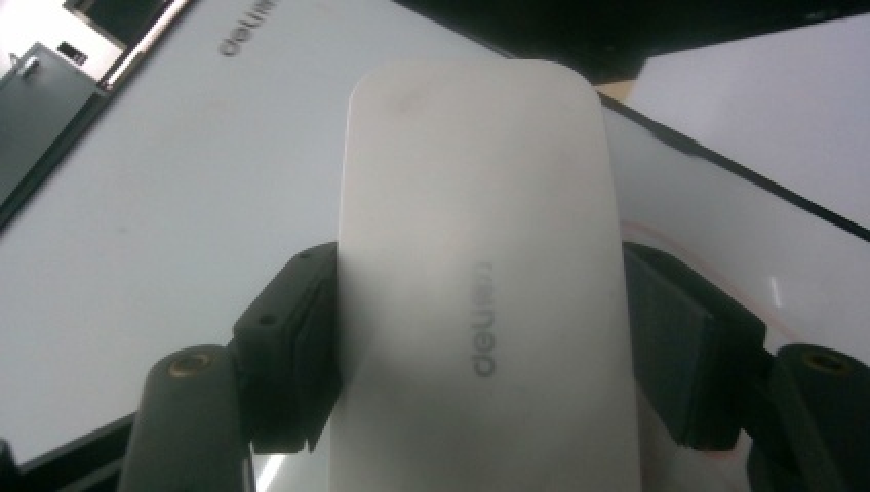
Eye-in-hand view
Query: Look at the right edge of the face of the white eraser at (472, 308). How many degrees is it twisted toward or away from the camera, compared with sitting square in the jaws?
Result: 0°
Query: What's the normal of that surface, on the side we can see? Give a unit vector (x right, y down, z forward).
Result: (-0.01, -0.24, -0.97)
